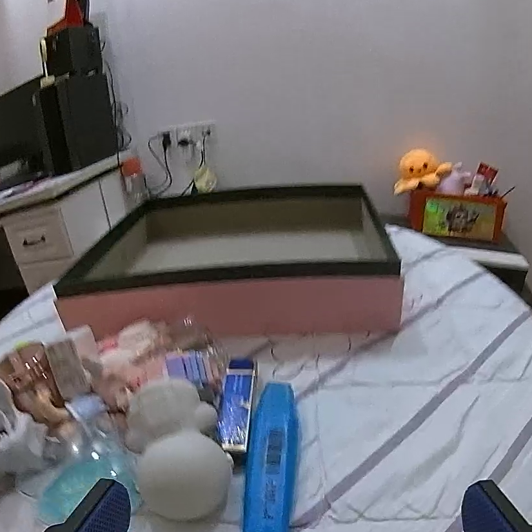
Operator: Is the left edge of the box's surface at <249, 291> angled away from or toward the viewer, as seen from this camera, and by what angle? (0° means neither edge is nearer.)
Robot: away from the viewer by 8°
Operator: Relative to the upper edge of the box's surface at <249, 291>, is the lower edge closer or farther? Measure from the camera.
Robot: farther
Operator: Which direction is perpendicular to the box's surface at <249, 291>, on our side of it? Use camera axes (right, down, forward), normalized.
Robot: x=-0.09, y=0.39, z=-0.92
